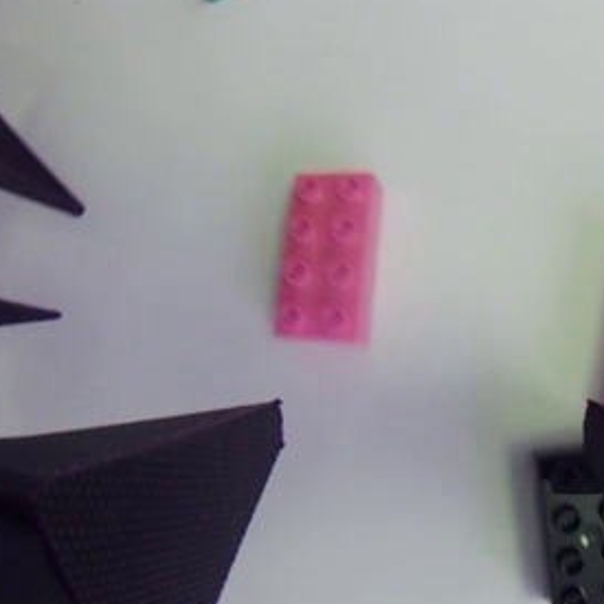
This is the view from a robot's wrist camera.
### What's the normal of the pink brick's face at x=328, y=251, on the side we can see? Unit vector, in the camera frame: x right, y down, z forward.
(-0.33, -0.14, -0.93)

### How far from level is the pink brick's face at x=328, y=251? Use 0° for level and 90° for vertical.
2 degrees

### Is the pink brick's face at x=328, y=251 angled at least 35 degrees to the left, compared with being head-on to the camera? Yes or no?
no

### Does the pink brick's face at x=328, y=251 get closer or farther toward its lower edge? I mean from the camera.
closer

